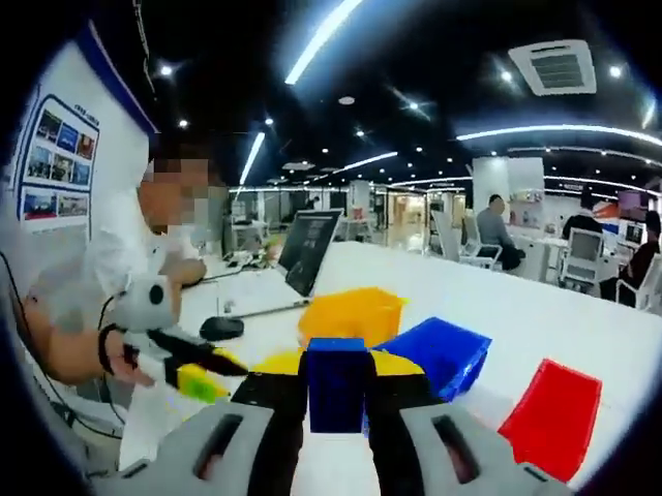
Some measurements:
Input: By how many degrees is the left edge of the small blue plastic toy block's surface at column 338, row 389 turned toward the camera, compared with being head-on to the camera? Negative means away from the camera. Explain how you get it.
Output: Normal (right, down, forward): x=-0.03, y=-0.18, z=-0.98
Result: 0
